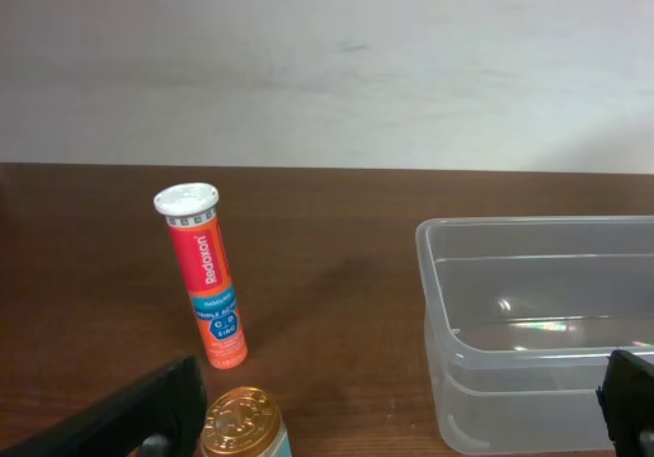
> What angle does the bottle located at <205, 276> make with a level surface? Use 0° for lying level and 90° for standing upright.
88°
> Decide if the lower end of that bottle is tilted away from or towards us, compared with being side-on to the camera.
away
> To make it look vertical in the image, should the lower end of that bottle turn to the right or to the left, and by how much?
turn it 15° left
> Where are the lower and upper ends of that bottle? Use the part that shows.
<230, 367> and <180, 184>
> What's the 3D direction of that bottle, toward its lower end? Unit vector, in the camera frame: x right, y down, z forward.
[0.05, 0.84, 0.55]
